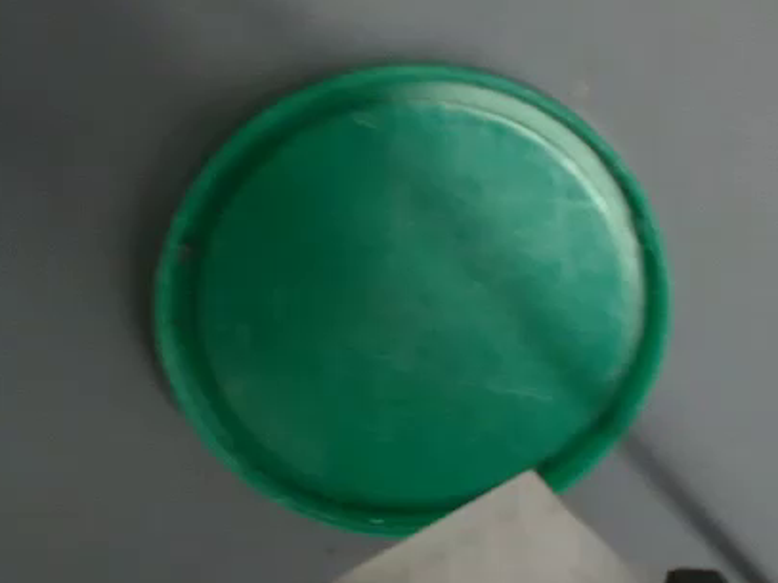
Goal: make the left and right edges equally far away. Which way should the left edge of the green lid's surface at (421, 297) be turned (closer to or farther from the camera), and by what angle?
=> Turn it 4° farther from the camera.
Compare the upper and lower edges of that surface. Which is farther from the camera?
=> Lower.
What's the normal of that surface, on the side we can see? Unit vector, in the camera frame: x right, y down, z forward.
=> x=0.04, y=0.38, z=-0.92
